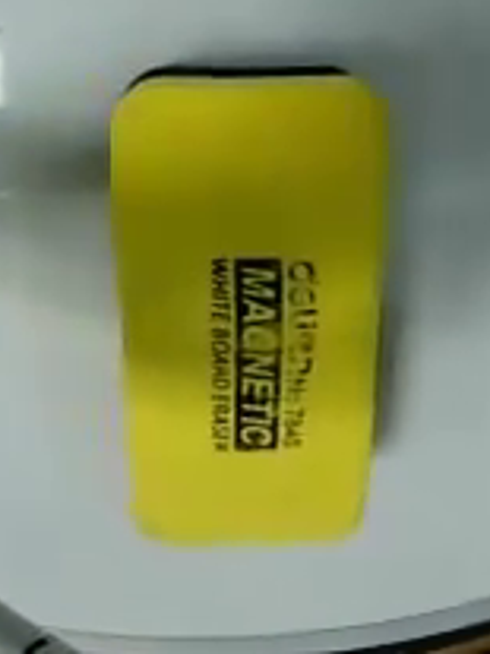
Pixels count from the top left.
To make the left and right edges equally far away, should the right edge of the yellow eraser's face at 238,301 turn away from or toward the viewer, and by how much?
Turn it toward the viewer by 2°.
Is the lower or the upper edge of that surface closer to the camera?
Upper.
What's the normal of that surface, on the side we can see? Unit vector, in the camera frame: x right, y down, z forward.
x=0.04, y=0.45, z=-0.89
